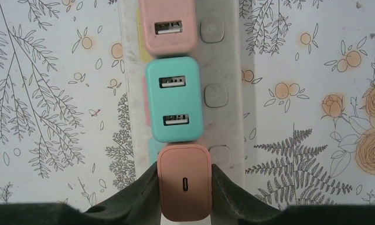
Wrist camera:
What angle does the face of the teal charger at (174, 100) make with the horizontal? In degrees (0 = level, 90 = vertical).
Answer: 1 deg.
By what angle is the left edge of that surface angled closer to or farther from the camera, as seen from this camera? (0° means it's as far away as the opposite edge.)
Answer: Farther from the camera by 4 deg.
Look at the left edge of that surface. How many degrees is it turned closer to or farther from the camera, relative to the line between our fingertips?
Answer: 0 deg.
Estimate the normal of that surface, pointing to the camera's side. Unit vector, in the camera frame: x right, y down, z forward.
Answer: x=-0.01, y=0.04, z=-1.00
